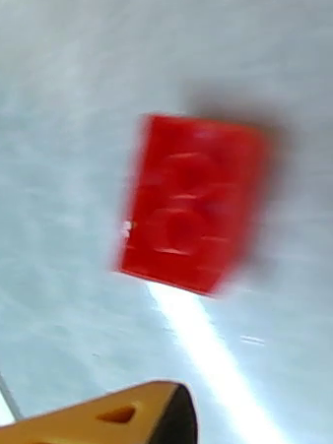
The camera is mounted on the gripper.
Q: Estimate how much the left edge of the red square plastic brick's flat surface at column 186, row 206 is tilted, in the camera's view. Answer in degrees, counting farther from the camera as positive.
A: 21
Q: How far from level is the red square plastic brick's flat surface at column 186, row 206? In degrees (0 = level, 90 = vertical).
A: 2 deg
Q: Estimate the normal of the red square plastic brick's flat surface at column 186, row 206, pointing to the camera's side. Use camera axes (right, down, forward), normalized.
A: x=-0.38, y=-0.09, z=-0.92
